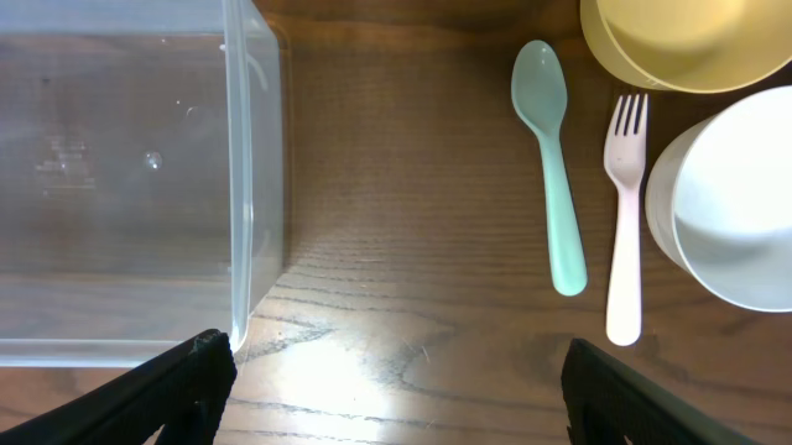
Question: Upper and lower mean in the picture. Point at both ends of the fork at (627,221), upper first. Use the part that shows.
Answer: (628,95) and (625,346)

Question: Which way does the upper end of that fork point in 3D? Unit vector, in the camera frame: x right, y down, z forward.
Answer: [-0.06, -0.99, -0.12]

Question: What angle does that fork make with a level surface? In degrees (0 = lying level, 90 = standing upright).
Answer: 0 degrees.

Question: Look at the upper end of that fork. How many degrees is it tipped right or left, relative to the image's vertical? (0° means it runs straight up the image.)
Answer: Right by 1 degree.

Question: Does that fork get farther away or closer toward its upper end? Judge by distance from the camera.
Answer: Closer.

